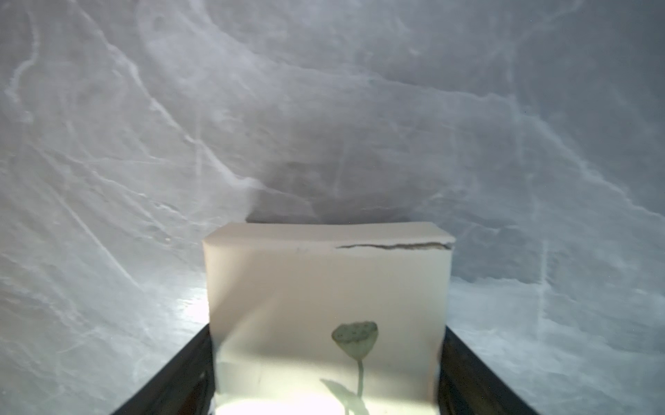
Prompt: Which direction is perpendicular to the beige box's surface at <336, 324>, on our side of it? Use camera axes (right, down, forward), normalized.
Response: [-0.01, 0.16, -0.99]

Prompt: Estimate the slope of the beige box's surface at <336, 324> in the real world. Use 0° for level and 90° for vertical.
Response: 1 deg

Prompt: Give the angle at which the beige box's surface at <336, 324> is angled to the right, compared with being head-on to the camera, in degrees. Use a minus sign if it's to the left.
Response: 0

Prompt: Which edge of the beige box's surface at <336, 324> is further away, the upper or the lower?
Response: the lower edge

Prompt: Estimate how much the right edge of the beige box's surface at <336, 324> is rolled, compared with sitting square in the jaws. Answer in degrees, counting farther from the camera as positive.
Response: -2

